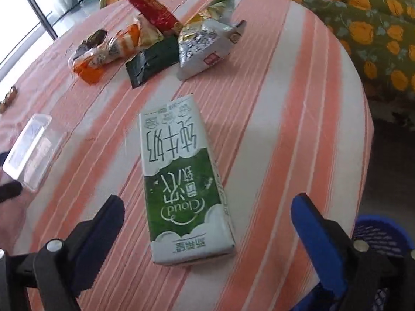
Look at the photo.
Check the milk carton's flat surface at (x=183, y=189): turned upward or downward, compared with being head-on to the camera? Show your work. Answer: Normal (right, down, forward): [-0.24, -0.49, -0.84]
Result: Upward.
